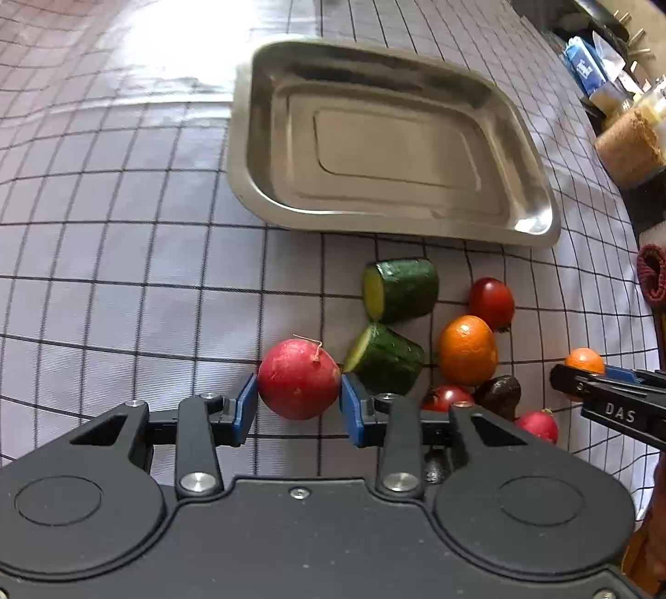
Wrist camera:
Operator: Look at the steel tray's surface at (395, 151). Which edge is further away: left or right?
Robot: right
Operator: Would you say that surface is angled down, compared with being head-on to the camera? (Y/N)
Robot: N
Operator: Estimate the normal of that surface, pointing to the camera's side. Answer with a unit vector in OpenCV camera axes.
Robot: [0.23, -0.24, -0.94]
